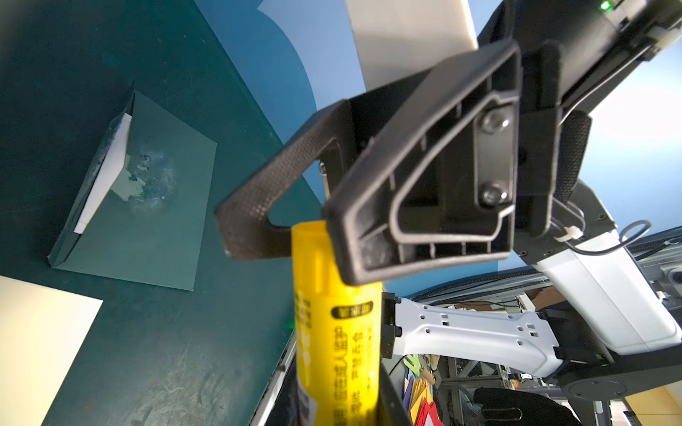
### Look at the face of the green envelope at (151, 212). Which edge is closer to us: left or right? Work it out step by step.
Normal (right, down, forward): x=0.82, y=-0.35, z=-0.46
Result: left

